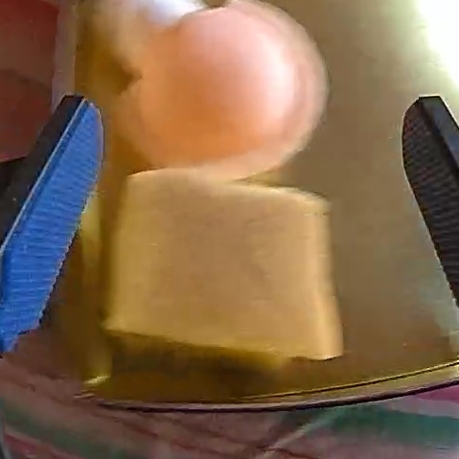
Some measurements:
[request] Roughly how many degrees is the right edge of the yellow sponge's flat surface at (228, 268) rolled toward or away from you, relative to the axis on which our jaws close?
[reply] Away from me by 13 degrees
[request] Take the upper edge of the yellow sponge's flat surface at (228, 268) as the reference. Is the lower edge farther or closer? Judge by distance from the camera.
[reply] Closer
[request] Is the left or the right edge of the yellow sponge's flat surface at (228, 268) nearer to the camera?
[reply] The left edge
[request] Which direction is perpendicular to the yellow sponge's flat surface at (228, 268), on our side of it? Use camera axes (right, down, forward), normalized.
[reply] [0.20, -0.24, -0.95]
